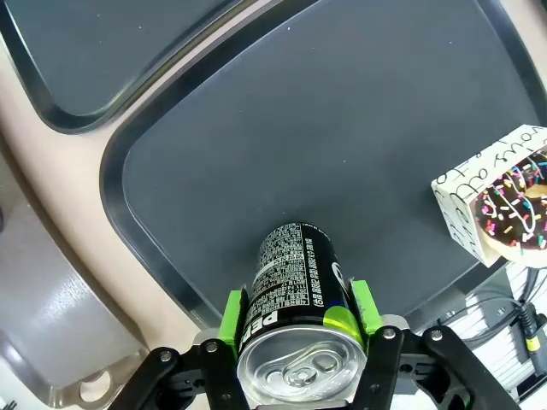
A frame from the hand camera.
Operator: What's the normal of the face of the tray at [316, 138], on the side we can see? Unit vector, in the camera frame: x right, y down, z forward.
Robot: (-0.05, 0.27, -0.96)
